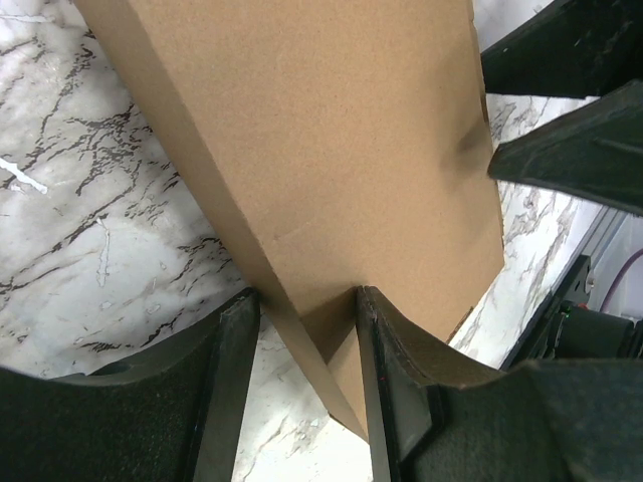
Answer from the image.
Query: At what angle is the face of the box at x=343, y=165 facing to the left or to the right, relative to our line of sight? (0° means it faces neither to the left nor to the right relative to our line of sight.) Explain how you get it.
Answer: Normal (right, down, forward): (0.66, 0.20, -0.73)
Result: right by 44°
